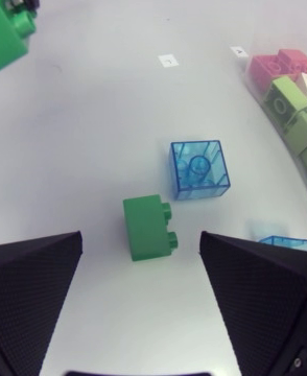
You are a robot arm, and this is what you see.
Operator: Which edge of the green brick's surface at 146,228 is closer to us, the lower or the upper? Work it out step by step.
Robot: Normal (right, down, forward): [0.04, -0.35, -0.94]
Result: Lower.
